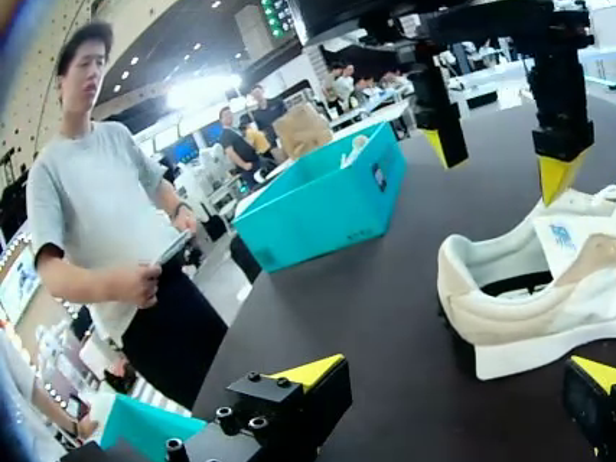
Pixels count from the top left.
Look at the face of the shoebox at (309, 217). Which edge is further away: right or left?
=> Left.
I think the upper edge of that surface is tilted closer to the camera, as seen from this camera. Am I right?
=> Yes.
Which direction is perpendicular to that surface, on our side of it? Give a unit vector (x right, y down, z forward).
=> x=-0.33, y=0.55, z=-0.77
